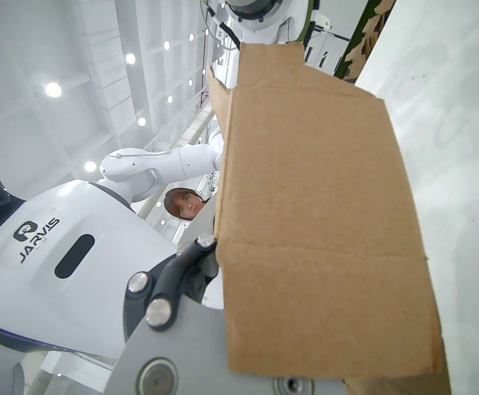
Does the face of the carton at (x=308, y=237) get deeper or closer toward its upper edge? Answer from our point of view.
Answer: Deeper.
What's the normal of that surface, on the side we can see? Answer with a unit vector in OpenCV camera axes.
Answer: [0.01, -0.35, -0.94]
